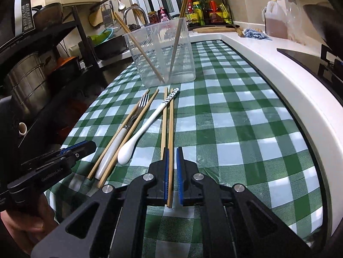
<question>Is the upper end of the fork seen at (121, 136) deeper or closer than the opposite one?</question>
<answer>Deeper</answer>
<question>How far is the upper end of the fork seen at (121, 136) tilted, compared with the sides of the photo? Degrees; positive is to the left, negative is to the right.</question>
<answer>-33</answer>
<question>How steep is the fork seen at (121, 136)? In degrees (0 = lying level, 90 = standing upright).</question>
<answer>3°</answer>
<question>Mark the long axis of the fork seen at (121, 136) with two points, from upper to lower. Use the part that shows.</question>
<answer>(149, 95) and (95, 178)</answer>
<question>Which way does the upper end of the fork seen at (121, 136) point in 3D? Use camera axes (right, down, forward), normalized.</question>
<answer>(0.26, -0.70, 0.66)</answer>
